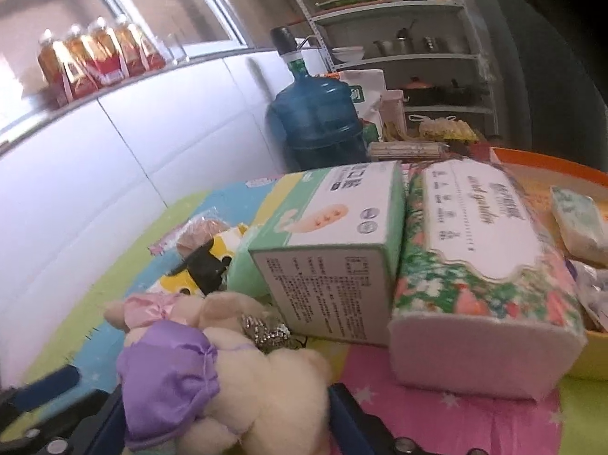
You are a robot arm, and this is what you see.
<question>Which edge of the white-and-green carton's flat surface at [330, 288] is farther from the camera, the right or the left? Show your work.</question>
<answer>Normal (right, down, forward): [-0.33, 0.55, -0.77]
Result: left</answer>
